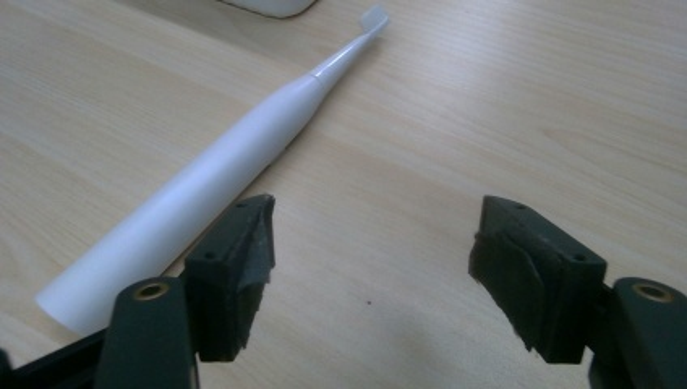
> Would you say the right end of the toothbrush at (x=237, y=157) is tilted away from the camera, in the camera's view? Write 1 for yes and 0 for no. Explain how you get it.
Ends: right (x=389, y=17); left (x=59, y=322)
Axis, left to right (right, down, forward): x=0.58, y=-0.70, z=0.43
Result: 1
